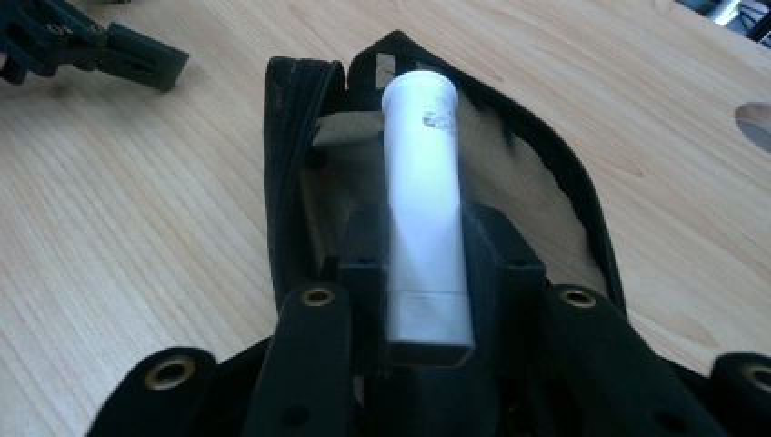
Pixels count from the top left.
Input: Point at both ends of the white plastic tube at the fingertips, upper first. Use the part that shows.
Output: (419,71) and (431,365)
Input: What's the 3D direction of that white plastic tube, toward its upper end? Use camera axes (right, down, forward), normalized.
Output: [0.01, -0.88, 0.48]
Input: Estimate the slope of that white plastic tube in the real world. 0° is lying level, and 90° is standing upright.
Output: 2°.
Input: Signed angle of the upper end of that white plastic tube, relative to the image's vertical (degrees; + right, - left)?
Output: -2
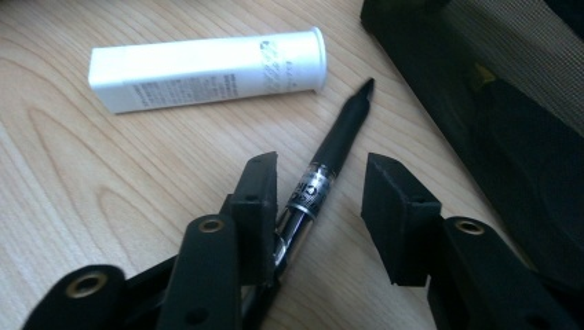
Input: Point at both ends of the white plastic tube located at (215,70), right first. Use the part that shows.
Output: (325,59) and (89,83)
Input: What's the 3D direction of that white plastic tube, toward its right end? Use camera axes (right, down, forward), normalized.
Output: [0.99, -0.13, 0.10]
